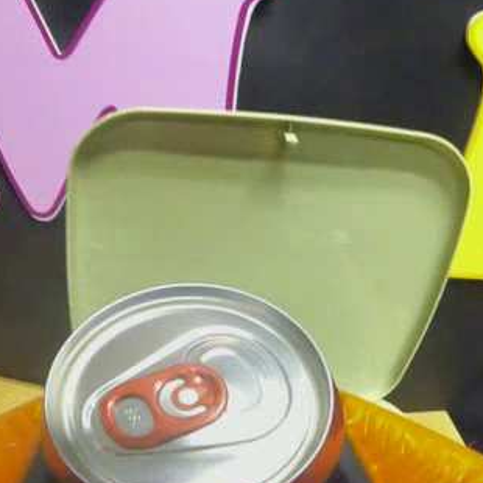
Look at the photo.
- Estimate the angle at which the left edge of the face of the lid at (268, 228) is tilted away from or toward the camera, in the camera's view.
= 6° toward
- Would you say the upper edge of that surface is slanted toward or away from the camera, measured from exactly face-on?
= toward
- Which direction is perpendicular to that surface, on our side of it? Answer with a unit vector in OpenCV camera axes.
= (0.04, 0.39, -0.92)
